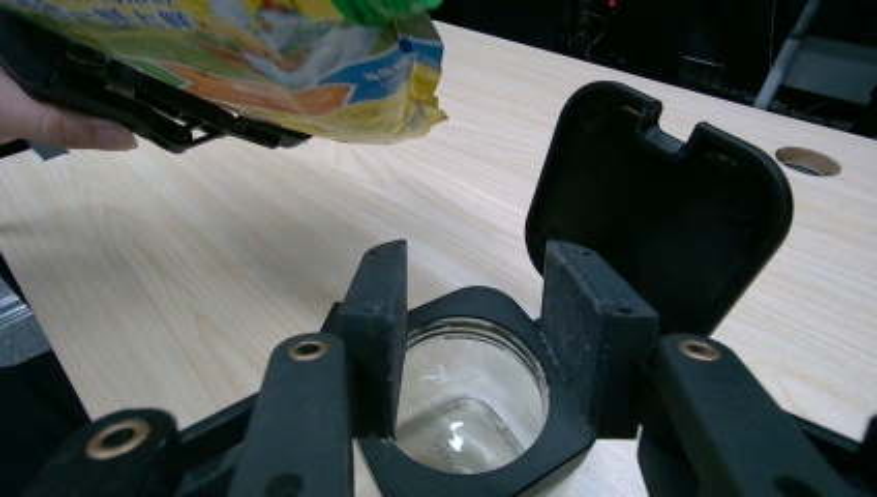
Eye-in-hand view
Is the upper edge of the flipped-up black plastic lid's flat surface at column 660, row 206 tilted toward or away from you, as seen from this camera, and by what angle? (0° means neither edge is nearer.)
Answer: 10° toward me
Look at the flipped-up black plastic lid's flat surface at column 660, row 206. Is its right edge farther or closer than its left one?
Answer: closer
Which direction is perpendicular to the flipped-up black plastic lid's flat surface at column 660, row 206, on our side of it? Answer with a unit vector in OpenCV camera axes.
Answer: [-0.87, 0.20, -0.45]
